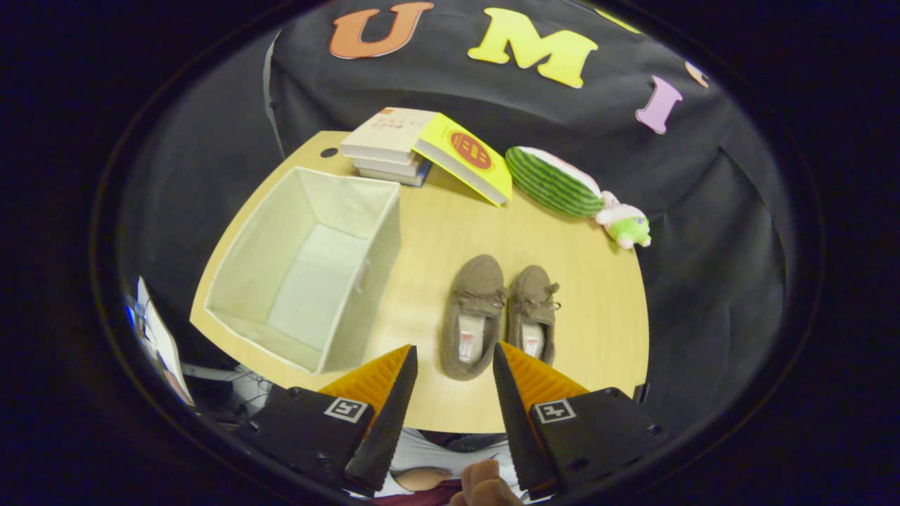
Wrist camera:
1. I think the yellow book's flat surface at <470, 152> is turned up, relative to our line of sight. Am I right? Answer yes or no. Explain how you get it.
Normal (right, down, forward): (0.62, -0.31, -0.72)
Result: yes
